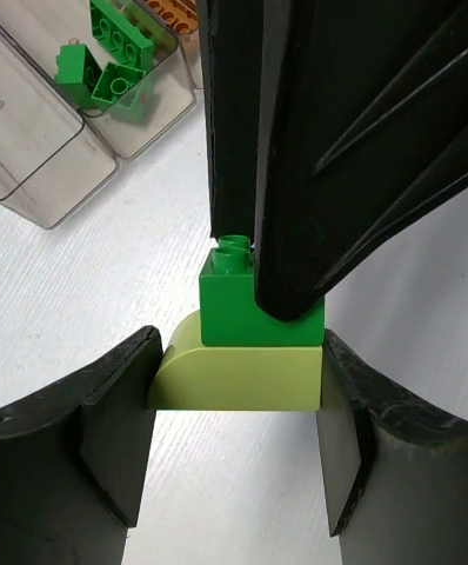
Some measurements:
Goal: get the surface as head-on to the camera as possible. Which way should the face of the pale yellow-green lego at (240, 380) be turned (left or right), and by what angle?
Turn it right by 3°
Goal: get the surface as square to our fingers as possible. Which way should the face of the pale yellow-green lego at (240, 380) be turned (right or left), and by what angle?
Turn it right by 1°
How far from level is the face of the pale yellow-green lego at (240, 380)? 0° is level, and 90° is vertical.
32°
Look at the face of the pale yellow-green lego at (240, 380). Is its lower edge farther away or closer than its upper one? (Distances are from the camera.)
Farther away
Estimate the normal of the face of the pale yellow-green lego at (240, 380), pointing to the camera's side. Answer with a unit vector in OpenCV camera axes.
[-0.06, 0.35, -0.94]
